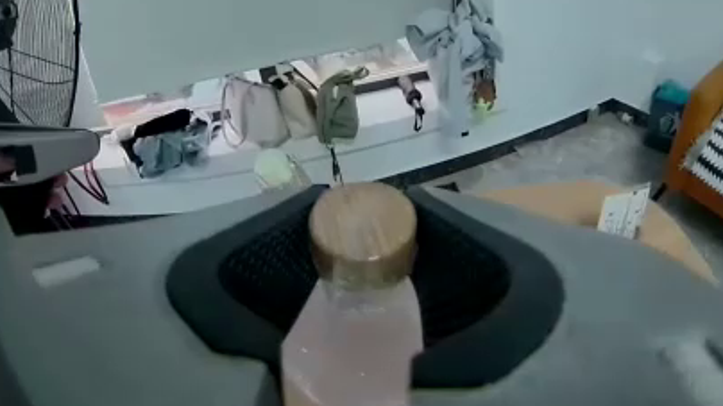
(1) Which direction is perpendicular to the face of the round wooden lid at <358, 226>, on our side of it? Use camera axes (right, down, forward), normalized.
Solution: [-0.07, -0.45, -0.89]
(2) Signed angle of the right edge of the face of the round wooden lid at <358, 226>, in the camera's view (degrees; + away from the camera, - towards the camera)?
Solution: -5
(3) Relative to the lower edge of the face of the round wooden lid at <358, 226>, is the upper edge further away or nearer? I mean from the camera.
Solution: further away
